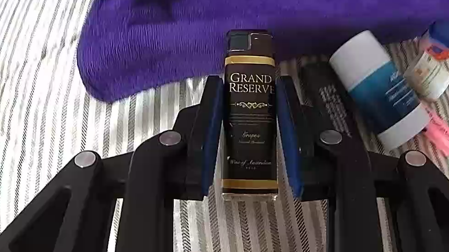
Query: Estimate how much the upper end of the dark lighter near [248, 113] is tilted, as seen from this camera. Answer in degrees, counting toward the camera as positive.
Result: -15
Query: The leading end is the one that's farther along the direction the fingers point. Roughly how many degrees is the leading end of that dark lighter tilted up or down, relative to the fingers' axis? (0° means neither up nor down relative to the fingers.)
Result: Up by 40°
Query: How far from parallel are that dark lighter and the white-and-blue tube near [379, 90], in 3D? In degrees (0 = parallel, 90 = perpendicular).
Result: 26°
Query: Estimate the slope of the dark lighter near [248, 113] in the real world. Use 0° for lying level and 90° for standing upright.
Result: 2°
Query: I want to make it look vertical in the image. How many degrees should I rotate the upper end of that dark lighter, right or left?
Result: 0°
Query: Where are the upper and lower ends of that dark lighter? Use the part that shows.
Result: [248, 30] and [249, 196]
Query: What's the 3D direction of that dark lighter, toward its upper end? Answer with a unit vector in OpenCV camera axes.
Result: (0.03, -0.98, 0.19)
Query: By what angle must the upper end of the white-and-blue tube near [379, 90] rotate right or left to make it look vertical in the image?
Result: Turn it right by 32°
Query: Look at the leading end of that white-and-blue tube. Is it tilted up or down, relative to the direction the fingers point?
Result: Up
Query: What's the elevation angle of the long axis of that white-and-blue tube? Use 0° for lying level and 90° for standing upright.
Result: 1°
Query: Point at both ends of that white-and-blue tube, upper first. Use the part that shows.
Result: [346, 41] and [409, 140]
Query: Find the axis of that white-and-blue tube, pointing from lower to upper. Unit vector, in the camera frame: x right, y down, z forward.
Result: (-0.41, -0.90, 0.17)
